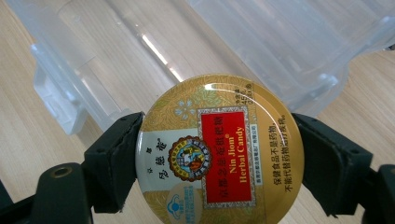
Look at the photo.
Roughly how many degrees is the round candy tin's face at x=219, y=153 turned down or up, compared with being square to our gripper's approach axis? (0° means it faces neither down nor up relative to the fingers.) 25 deg up.
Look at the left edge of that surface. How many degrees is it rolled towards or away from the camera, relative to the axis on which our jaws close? 2 deg away.
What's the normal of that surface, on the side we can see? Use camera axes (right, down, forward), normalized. x=-0.03, y=-0.12, z=-0.99
